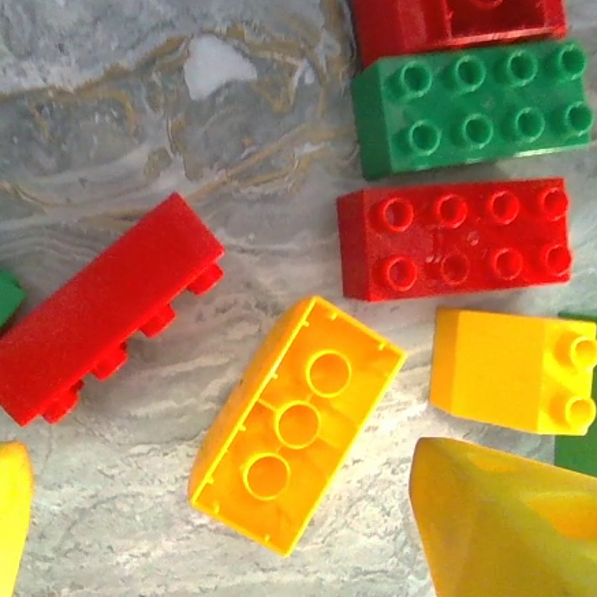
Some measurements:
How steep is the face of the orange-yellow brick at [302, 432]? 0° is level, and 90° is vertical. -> 5 degrees
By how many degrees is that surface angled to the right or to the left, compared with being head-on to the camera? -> Right by 16 degrees
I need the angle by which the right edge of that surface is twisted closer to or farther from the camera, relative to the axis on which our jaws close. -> Farther by 7 degrees
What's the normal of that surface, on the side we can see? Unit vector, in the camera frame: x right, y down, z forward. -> [0.26, -0.01, -0.97]
